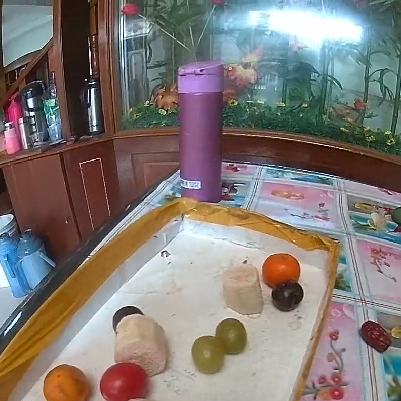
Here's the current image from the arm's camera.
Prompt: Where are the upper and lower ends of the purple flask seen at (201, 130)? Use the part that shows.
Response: (202, 60) and (200, 202)

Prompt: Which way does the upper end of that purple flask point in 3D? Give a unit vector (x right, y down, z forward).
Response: [0.00, -0.93, -0.37]

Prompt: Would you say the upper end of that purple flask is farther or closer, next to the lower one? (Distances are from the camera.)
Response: closer

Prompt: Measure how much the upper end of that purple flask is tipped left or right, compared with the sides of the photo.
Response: right by 1 degree

